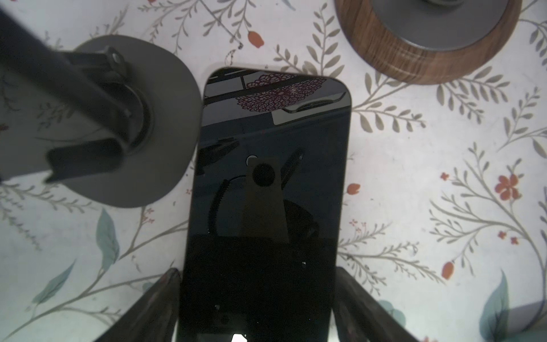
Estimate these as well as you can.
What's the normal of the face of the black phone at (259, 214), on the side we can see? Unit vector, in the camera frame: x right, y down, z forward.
(0.06, -0.09, -0.99)
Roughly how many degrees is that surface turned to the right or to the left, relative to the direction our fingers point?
2° to the left
